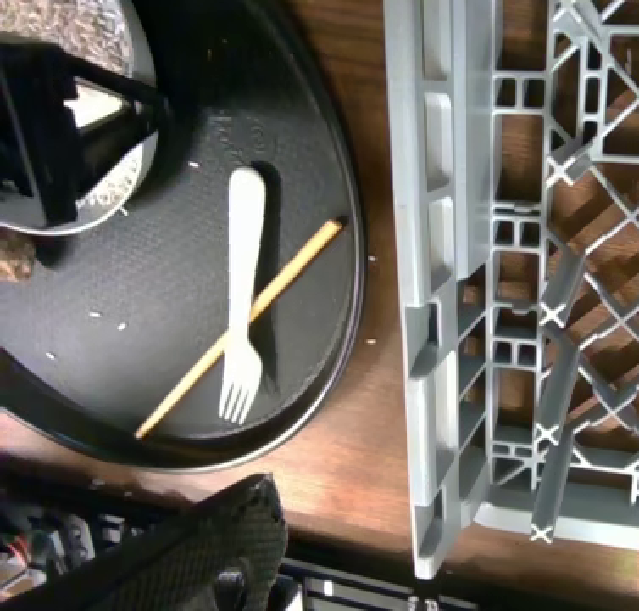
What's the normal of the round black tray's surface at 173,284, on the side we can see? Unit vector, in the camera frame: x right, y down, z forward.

[-0.52, 0.32, -0.79]

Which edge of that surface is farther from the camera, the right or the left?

left

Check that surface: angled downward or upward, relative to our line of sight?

down

